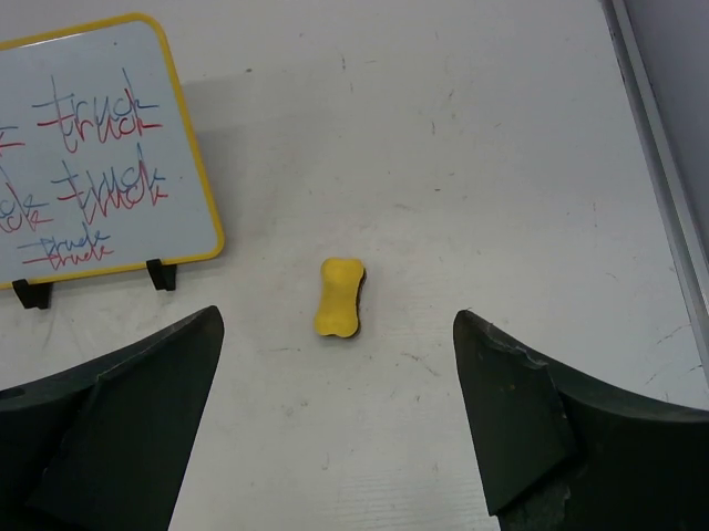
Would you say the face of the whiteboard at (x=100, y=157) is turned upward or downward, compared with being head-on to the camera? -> Downward
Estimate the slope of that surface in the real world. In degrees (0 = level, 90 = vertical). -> 38°
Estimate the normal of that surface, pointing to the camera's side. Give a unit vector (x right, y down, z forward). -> x=-0.06, y=0.37, z=-0.93
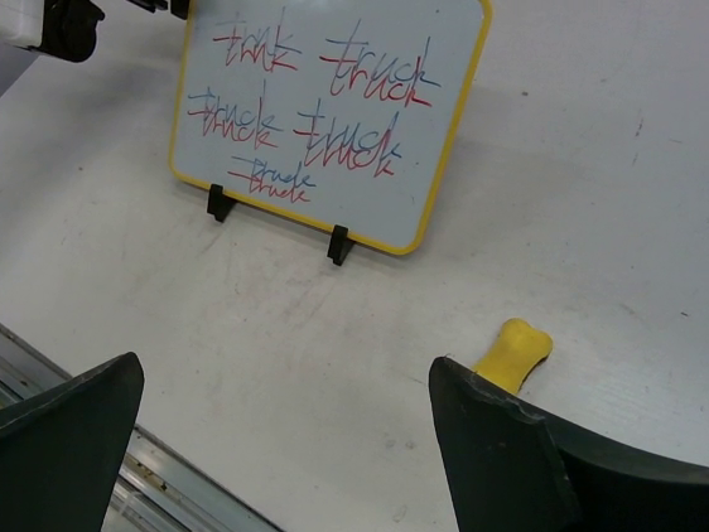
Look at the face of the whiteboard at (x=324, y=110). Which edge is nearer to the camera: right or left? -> The right edge
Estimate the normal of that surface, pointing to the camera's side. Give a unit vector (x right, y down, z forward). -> x=-0.40, y=0.12, z=-0.91
